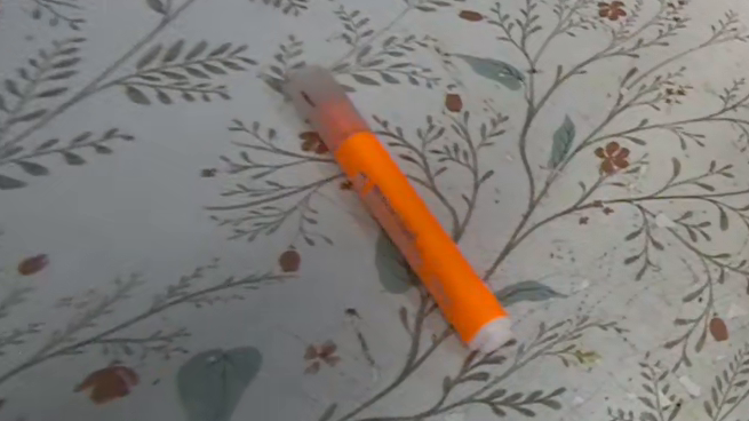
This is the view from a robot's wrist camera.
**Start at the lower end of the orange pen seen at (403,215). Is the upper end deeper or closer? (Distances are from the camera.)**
Deeper

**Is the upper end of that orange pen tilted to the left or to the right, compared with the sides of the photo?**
Left

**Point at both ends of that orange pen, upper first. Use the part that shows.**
(297,68) and (499,349)

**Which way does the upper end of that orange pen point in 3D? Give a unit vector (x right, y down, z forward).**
[-0.46, -0.74, 0.50]

